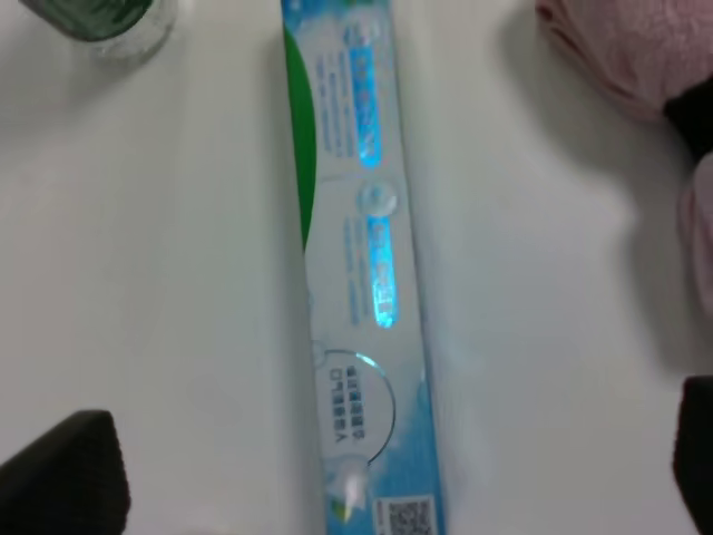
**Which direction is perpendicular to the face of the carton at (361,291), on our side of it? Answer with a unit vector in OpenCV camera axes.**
(-0.09, -0.13, -0.99)

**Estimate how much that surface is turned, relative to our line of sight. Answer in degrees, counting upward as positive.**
5

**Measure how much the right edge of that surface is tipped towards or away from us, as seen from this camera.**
towards us by 5 degrees

